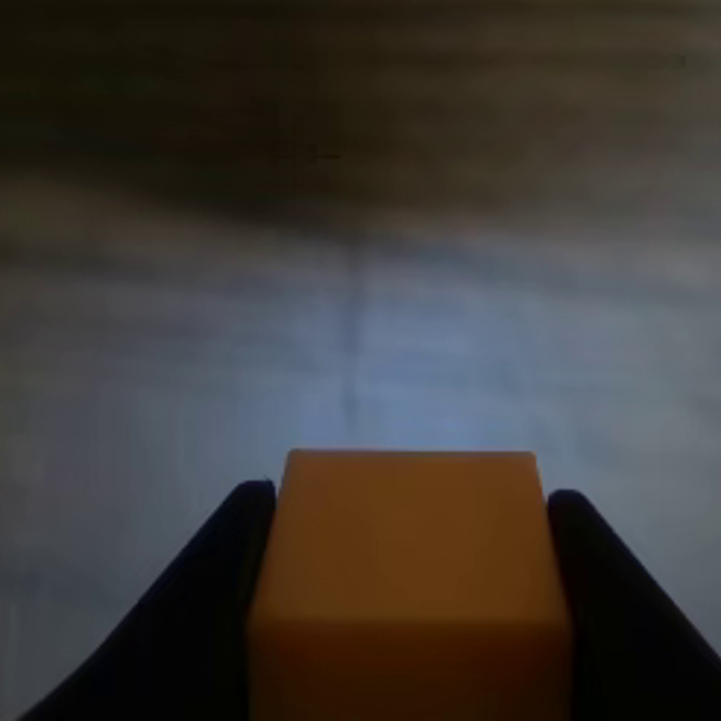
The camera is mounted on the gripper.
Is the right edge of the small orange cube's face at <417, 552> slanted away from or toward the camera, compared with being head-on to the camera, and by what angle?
5° away from the camera
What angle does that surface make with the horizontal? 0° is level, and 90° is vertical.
83°
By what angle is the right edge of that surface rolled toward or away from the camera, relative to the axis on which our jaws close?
3° away from the camera
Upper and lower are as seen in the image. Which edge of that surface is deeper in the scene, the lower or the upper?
the upper edge
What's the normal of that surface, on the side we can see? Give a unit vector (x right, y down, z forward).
x=0.03, y=-0.86, z=-0.51
